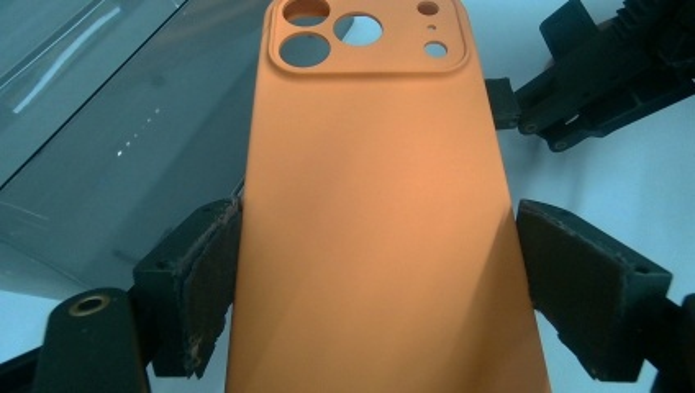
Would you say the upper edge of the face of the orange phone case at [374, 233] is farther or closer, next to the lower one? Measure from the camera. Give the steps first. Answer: Normal (right, down, forward): [0.01, -0.37, -0.93]
Result: farther
